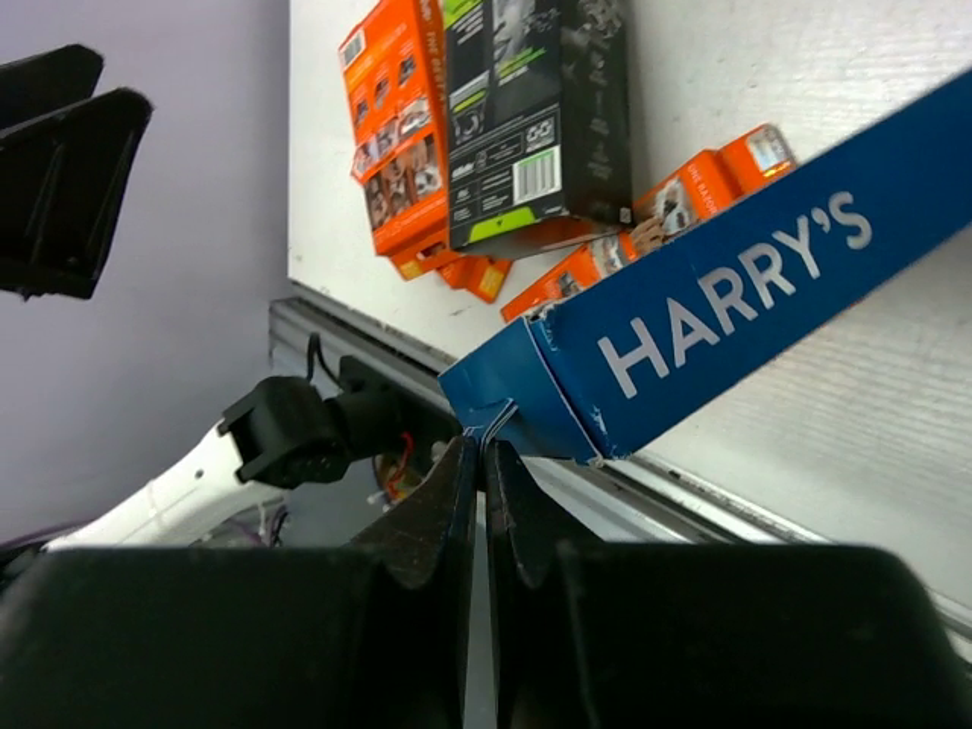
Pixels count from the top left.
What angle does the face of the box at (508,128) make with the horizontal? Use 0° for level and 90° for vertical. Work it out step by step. Normal (right, down, forward): [-0.76, -0.01, -0.65]
Up: [-0.74, 0.14, -0.65]
Result: 8 degrees.
